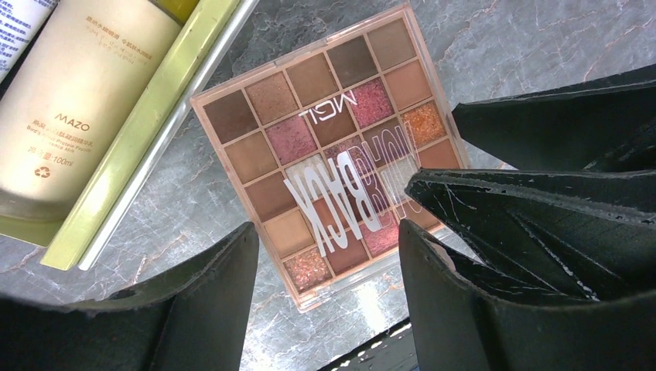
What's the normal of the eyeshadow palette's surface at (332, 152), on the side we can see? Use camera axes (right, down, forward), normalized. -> x=0.10, y=0.08, z=-0.99
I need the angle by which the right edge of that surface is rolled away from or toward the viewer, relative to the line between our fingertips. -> 6 deg away from the viewer
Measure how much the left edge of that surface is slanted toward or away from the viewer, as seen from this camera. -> 6 deg toward the viewer
